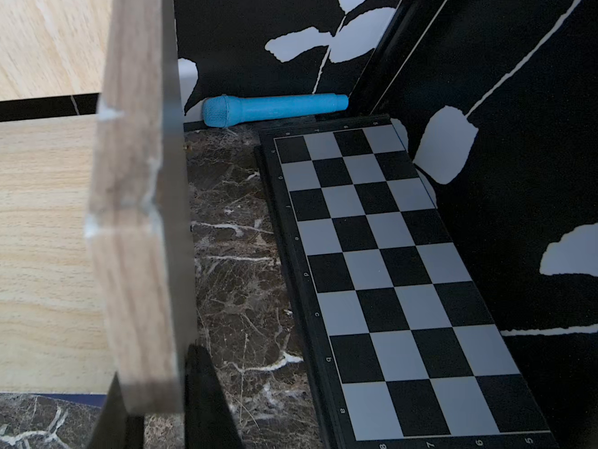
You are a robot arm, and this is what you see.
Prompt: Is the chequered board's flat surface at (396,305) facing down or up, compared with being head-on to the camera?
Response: up

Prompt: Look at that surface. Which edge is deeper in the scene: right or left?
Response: right

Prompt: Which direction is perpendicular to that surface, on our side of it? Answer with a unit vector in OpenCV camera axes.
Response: (0.26, -0.39, -0.88)

